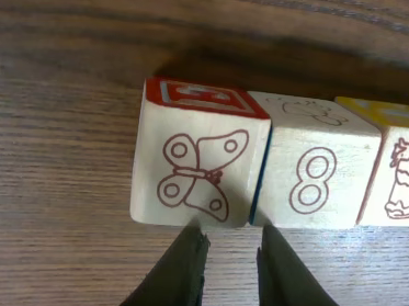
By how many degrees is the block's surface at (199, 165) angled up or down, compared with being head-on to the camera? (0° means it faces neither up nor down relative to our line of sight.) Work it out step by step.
Normal (right, down, forward): (0.13, 0.39, -0.91)
Result: down by 25°
